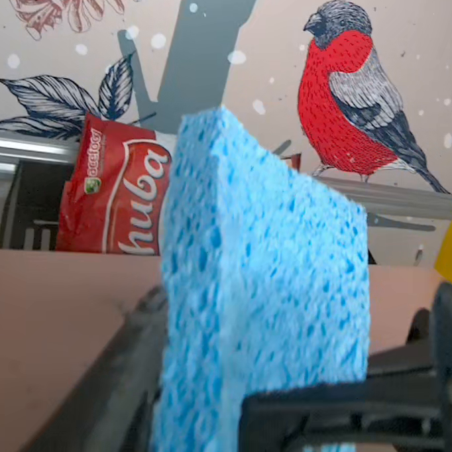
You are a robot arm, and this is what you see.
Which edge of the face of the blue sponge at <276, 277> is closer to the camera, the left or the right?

The left edge

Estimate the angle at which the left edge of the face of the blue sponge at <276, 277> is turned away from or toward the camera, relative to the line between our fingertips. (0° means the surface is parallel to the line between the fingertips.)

27° toward the camera

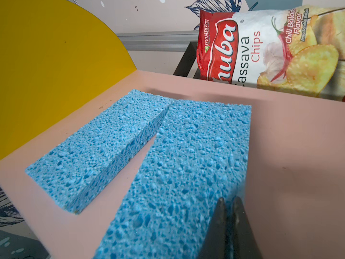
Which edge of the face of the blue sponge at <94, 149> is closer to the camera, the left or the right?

The right edge

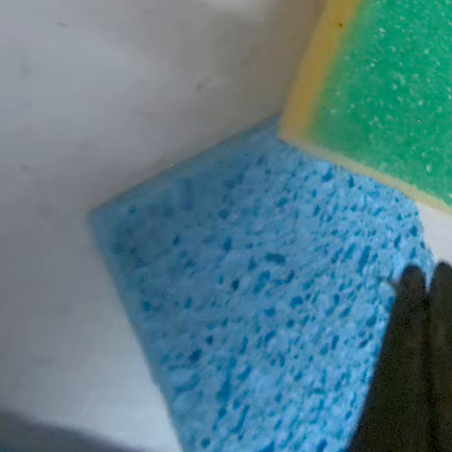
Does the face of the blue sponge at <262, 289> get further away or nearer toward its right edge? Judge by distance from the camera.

Further away

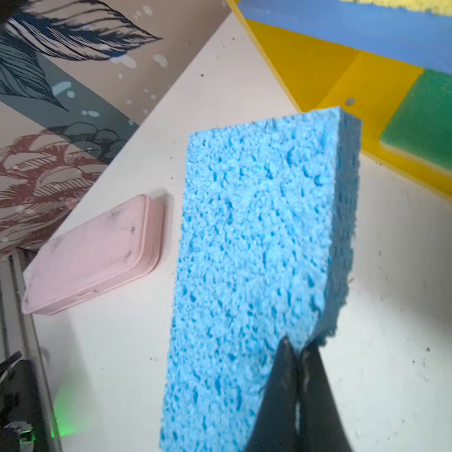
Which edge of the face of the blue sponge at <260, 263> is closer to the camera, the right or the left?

The right edge

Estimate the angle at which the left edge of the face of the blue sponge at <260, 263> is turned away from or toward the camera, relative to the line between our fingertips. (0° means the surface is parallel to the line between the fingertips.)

36° away from the camera

